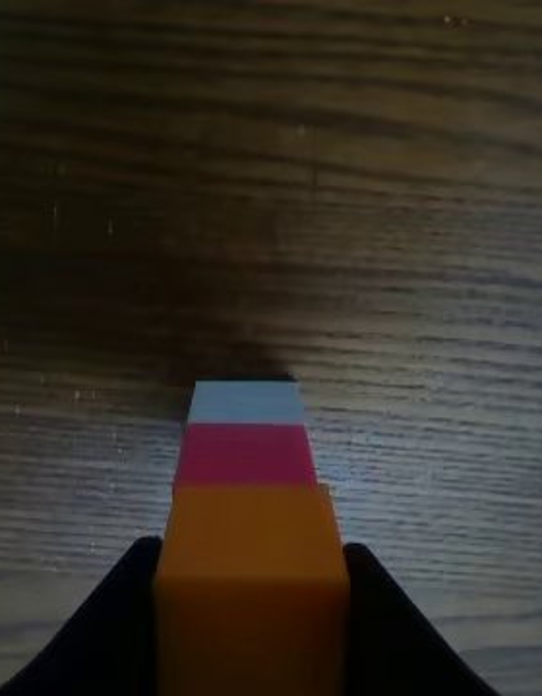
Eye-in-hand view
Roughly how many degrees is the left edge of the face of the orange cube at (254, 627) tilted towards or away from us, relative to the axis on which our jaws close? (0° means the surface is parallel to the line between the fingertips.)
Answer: Towards by 3 degrees
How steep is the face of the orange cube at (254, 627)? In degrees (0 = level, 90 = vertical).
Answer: 7 degrees
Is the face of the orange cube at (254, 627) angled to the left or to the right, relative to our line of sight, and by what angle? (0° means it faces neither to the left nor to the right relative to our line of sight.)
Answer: 0 degrees
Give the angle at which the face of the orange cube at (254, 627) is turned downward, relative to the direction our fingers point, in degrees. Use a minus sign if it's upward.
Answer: -17
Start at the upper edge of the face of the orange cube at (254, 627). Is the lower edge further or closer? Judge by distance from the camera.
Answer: Further
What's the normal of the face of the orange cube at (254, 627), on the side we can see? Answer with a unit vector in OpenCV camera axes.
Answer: (0.02, 0.16, -0.99)
